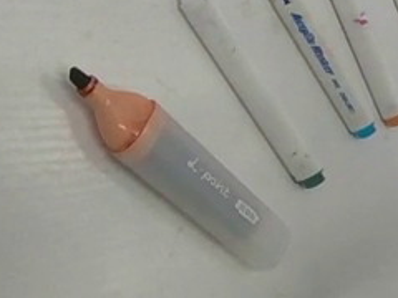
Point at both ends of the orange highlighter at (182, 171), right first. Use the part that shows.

(280, 260) and (70, 70)

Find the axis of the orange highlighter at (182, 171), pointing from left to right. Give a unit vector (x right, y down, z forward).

(0.63, 0.64, 0.44)

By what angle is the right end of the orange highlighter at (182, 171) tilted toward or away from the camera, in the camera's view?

27° away

